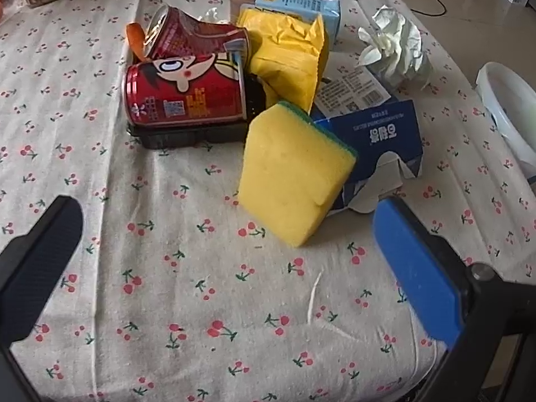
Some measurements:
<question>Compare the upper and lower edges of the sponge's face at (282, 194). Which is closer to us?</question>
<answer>Upper.</answer>
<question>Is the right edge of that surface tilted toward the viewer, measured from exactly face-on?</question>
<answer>Yep.</answer>
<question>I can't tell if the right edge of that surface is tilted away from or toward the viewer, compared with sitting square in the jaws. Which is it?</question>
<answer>Toward.</answer>
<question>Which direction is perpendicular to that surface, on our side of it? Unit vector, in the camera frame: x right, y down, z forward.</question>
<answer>[-0.61, 0.62, -0.49]</answer>
